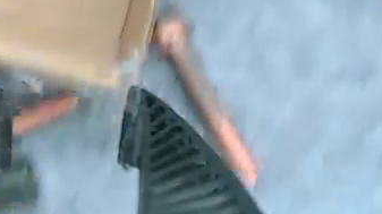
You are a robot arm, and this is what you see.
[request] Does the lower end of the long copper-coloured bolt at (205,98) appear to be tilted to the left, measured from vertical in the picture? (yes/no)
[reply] no
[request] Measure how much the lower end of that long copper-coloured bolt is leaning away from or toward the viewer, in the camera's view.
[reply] 24° away from the viewer
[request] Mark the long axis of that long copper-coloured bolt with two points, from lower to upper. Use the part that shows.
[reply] (255,184) and (160,20)
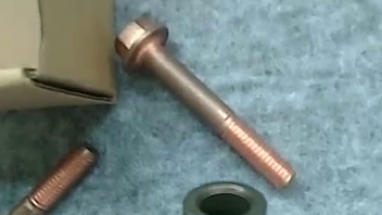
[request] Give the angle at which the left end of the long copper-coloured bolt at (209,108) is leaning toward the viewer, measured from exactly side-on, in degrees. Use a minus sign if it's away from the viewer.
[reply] -10
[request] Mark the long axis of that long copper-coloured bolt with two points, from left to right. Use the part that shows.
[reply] (124,28) and (289,183)
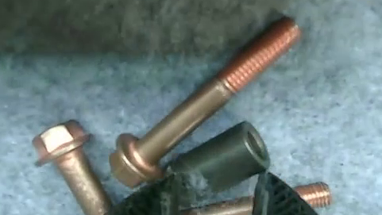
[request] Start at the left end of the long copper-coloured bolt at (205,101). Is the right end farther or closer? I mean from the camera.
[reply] closer
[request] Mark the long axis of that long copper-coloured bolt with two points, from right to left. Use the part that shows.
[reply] (296,24) and (116,178)
